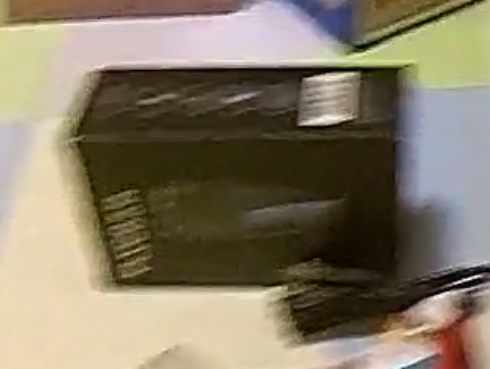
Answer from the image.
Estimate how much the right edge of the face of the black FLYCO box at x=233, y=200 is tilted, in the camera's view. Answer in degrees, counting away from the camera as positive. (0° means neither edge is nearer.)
-8
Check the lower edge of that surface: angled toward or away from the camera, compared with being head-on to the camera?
away
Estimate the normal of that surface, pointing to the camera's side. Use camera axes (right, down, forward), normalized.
(-0.10, 0.63, -0.77)
